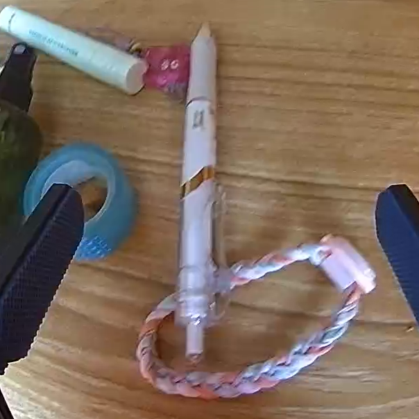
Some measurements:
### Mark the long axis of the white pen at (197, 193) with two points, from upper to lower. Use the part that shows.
(203, 25) and (195, 359)

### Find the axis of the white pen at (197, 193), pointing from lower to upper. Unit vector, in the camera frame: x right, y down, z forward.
[0.01, -0.90, 0.44]

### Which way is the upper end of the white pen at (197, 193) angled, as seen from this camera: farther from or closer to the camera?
Farther.

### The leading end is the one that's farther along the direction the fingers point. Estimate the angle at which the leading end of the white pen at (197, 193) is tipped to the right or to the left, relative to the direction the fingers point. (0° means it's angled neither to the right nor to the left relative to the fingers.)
1° left.

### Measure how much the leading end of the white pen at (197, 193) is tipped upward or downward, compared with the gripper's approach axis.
32° up.

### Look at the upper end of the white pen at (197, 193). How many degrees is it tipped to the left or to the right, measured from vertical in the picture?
1° right.

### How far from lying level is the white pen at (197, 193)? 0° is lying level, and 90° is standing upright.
2°.

